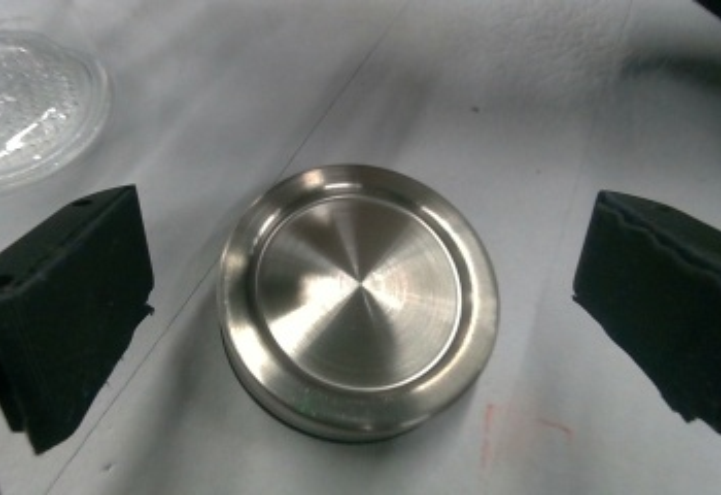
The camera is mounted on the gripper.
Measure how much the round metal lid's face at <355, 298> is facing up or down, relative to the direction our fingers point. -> Up by 43°.
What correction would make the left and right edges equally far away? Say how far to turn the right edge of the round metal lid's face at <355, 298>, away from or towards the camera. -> Turn it towards the camera by 10°.
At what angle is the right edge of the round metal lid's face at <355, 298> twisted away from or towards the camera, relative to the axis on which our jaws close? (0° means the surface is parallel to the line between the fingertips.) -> Away by 7°.
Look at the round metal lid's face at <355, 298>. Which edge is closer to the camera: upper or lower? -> Lower.
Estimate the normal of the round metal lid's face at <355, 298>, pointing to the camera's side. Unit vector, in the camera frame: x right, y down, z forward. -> (0.18, -0.43, -0.89)
